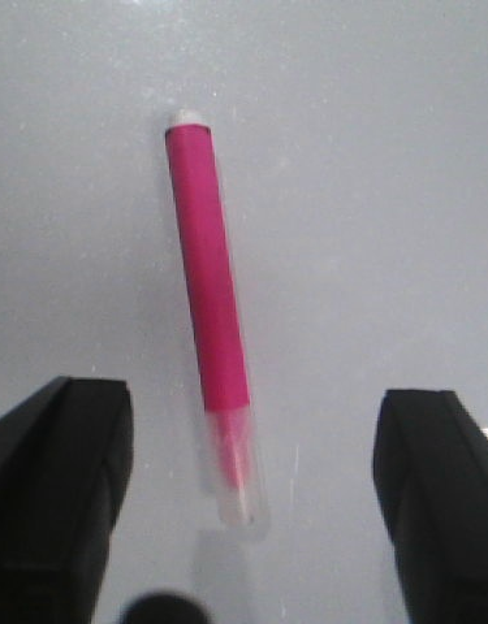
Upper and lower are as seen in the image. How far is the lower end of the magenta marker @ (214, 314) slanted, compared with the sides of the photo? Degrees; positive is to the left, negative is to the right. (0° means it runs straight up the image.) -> -8
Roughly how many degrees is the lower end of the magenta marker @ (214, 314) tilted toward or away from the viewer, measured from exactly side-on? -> 4° away.
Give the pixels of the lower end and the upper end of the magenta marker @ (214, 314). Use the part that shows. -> (243, 524) and (185, 110)
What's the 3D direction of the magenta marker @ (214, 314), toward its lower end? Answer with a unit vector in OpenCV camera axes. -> x=0.14, y=0.99, z=0.06
